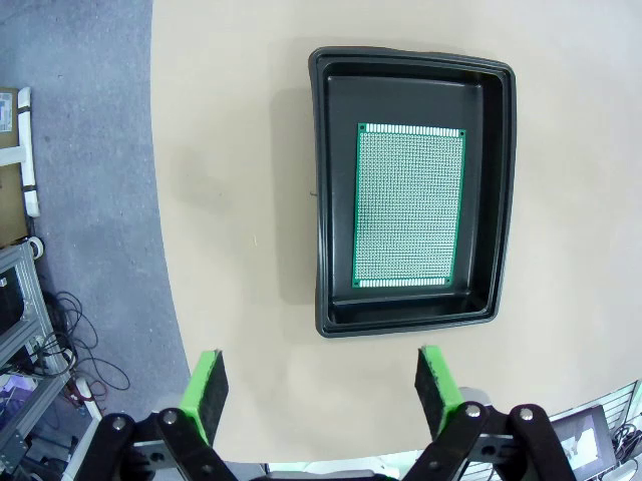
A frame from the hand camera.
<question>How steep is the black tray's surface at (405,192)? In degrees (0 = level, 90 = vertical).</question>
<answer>0 deg.</answer>
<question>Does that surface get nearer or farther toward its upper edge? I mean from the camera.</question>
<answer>Nearer.</answer>
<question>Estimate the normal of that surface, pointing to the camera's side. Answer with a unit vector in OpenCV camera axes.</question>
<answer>x=0.06, y=0.30, z=-0.95</answer>
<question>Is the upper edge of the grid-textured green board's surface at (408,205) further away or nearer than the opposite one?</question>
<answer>Nearer.</answer>
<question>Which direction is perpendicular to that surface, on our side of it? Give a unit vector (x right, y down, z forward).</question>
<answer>x=0.06, y=0.30, z=-0.95</answer>
